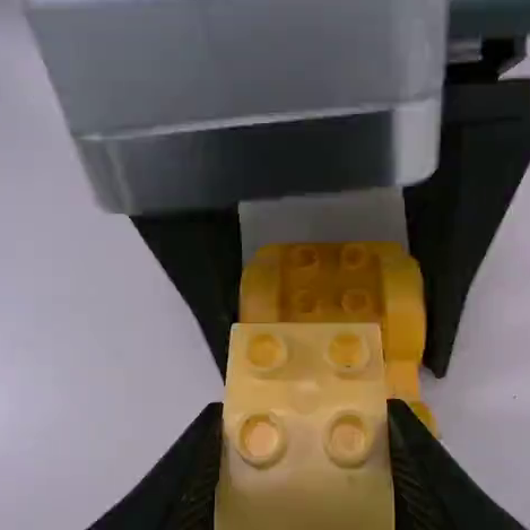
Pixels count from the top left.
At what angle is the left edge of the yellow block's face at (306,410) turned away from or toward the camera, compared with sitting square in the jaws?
1 deg away from the camera
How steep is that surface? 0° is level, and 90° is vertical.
4 deg
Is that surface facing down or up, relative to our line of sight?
up
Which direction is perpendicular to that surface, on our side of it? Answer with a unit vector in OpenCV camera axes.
x=-0.11, y=-0.51, z=-0.85
